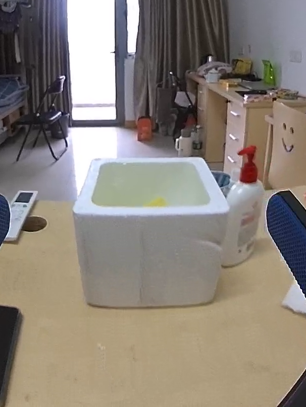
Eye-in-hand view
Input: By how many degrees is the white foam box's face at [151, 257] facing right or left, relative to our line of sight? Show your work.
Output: Normal (right, down, forward): x=0.06, y=0.50, z=-0.86
Result: Right by 4°.
